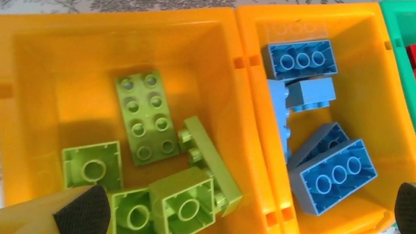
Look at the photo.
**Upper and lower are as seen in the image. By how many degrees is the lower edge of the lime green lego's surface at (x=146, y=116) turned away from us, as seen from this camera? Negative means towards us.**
-7

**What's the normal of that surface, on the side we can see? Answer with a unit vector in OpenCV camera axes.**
x=0.25, y=-0.12, z=-0.96

